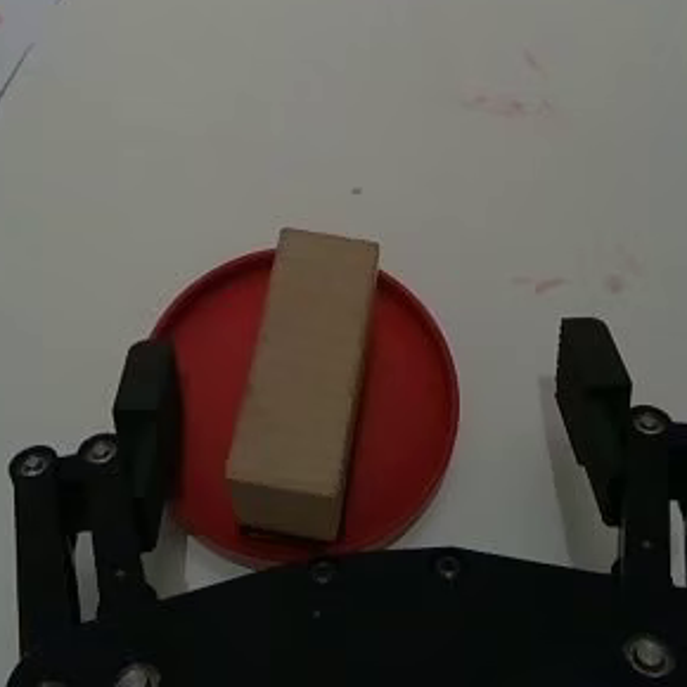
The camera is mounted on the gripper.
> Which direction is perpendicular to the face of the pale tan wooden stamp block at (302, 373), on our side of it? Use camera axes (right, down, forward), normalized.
(0.01, -0.44, -0.90)
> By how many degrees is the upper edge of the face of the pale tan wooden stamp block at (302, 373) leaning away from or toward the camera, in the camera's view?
Away by 24 deg
